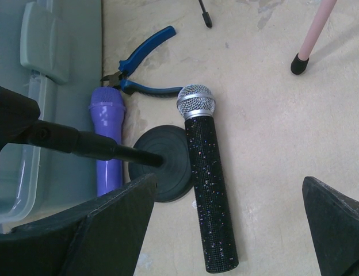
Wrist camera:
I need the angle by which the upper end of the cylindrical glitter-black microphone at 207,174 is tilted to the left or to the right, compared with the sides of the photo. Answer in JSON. {"direction": "left", "degrees": 10}
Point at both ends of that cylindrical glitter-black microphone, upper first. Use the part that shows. 192,84 and 224,271
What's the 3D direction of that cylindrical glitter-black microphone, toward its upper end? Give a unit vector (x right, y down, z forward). x=-0.14, y=-0.96, z=0.25
